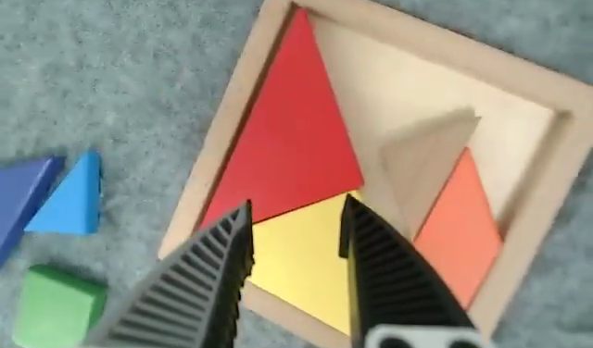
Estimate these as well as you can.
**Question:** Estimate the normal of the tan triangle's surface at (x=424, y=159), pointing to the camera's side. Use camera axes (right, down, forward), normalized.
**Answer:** [-0.22, 0.01, -0.98]

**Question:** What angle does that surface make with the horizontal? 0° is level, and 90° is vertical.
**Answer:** 2 deg

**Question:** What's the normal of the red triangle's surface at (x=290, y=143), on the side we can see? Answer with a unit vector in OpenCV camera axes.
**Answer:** [-0.21, 0.02, -0.98]

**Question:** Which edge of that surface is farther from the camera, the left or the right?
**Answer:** Left

